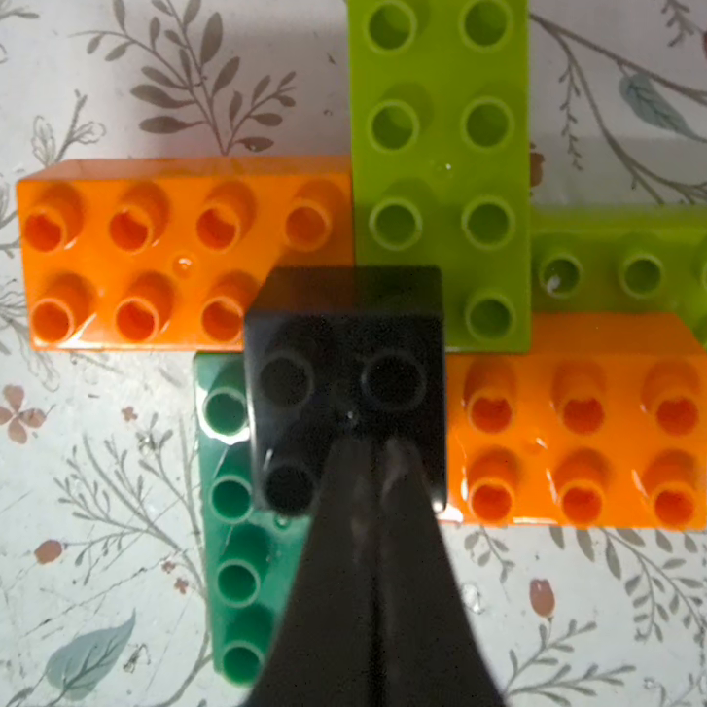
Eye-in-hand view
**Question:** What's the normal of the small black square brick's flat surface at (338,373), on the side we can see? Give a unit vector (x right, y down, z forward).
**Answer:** (-0.10, 0.30, -0.95)

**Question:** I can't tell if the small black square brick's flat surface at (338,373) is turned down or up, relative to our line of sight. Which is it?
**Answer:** down

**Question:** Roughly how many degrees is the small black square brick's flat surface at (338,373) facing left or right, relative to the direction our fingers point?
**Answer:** left by 4 degrees

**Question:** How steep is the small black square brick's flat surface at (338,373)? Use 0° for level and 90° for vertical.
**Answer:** 7 degrees

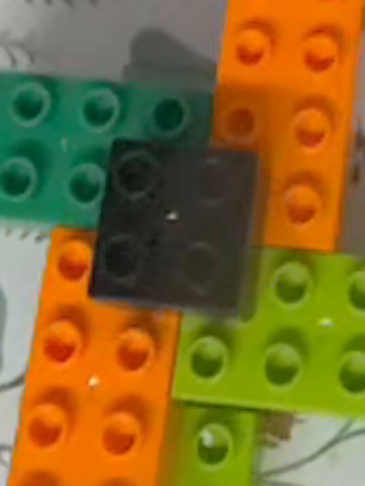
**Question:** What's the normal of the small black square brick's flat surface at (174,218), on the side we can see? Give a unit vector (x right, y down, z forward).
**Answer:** (-0.14, -0.21, -0.97)

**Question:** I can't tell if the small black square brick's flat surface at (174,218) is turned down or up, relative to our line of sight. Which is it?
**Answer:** up

